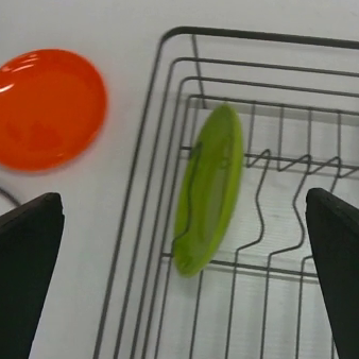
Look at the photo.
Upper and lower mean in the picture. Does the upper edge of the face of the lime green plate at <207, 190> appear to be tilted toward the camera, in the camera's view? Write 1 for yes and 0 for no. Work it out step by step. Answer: Normal (right, down, forward): x=-0.94, y=-0.22, z=-0.27
Result: 0
